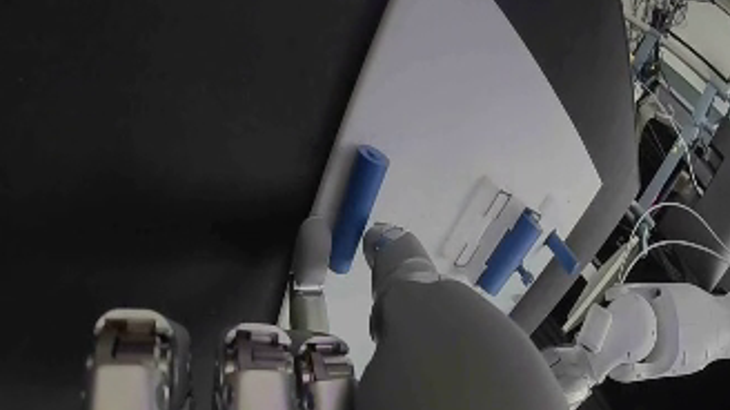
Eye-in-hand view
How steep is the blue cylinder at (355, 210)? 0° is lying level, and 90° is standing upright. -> 2 degrees
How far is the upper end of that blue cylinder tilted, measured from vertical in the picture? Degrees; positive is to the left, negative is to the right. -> -18
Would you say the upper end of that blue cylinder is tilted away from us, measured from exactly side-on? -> No
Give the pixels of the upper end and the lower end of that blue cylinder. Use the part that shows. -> (376, 148) and (334, 271)
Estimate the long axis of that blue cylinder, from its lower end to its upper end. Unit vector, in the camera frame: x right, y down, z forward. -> [0.36, -0.84, -0.39]
